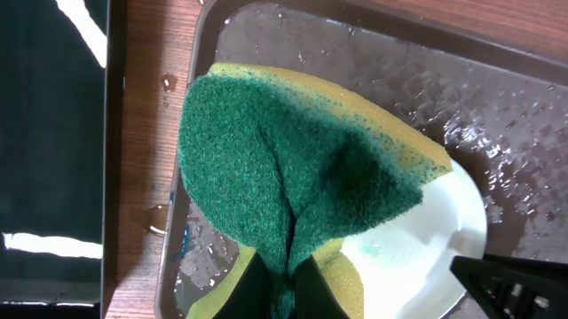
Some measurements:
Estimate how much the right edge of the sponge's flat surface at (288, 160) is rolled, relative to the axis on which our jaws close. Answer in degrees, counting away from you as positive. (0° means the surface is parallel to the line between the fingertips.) -5
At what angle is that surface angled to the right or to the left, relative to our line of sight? To the left by 5°
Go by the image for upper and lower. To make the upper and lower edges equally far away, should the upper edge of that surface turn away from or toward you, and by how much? Turn it toward me by 8°
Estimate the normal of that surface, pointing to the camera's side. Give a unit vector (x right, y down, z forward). x=-0.09, y=-0.15, z=-0.98
